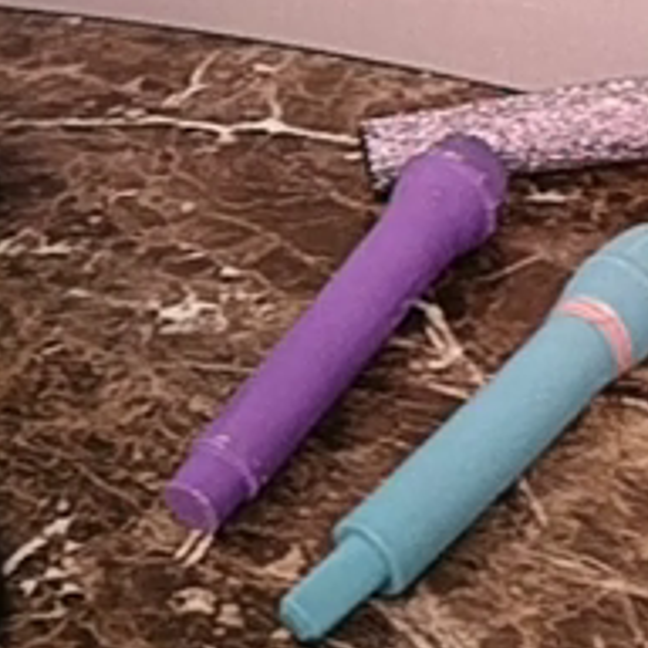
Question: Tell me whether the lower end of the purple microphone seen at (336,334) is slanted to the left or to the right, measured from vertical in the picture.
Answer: left

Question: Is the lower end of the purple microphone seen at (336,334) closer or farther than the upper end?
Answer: closer

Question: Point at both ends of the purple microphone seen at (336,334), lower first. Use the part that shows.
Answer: (178,516) and (487,146)

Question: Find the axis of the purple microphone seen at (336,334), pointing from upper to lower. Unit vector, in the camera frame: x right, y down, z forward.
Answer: (-0.54, 0.61, -0.58)

